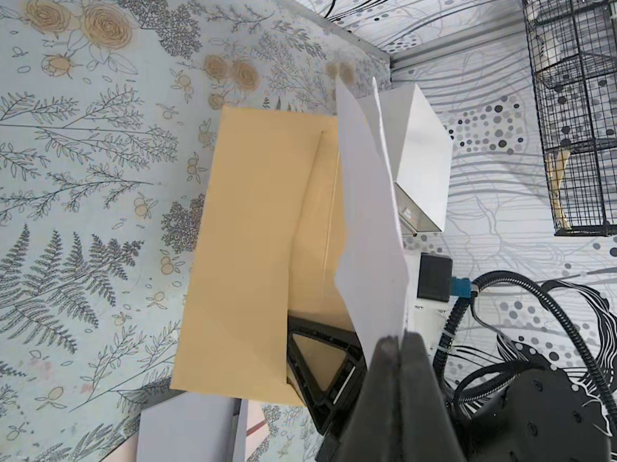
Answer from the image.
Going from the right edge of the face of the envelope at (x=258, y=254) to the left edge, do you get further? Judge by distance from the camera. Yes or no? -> yes
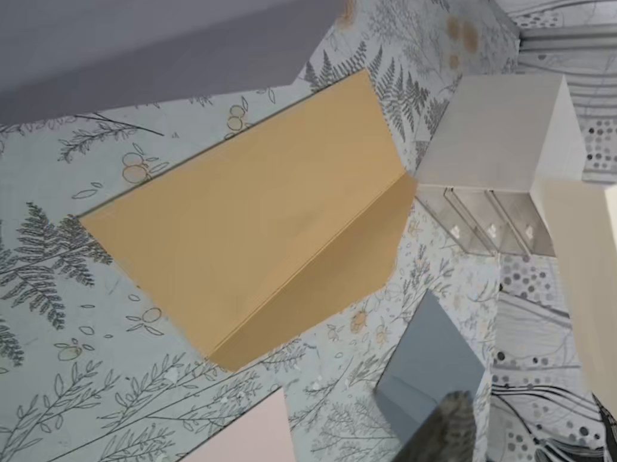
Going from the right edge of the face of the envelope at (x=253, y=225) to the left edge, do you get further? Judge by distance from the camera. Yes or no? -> no
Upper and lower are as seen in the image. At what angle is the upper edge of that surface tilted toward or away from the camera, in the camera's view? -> toward the camera by 7 degrees
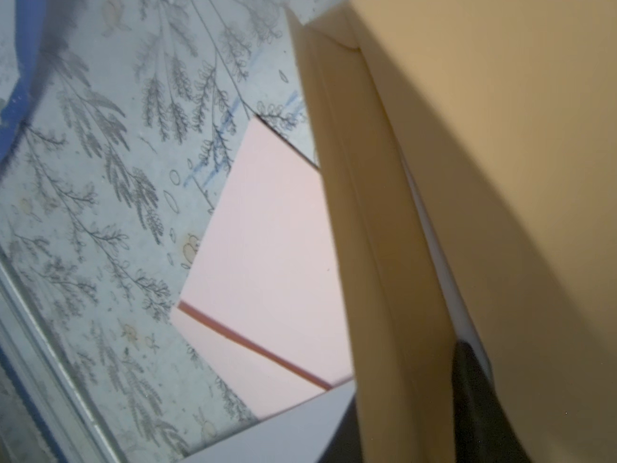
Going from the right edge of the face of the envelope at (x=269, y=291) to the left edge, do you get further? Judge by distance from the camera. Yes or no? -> yes
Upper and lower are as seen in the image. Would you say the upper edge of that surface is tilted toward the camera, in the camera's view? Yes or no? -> yes
